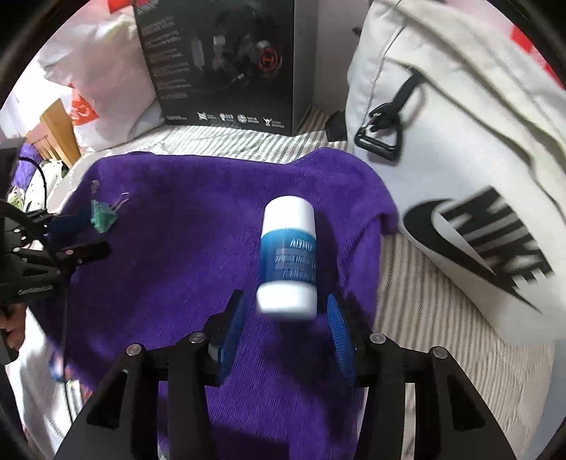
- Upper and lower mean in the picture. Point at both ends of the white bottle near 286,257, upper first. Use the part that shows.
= 288,195 and 285,320
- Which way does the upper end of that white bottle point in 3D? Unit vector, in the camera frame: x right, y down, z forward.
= x=0.03, y=-0.85, z=0.52
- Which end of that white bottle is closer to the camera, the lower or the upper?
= The lower end
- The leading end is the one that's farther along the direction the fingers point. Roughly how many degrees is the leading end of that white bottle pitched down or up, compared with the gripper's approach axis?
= 47° up
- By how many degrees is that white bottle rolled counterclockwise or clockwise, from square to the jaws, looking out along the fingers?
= 1° clockwise
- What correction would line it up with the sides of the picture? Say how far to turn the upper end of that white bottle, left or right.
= Turn it 1° left
